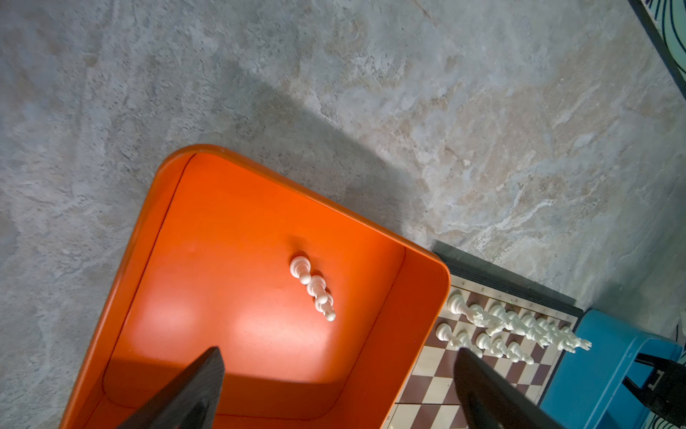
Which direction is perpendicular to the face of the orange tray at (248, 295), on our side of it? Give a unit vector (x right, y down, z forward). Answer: (0.35, 0.22, -0.91)
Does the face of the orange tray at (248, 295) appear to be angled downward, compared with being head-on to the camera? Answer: Yes
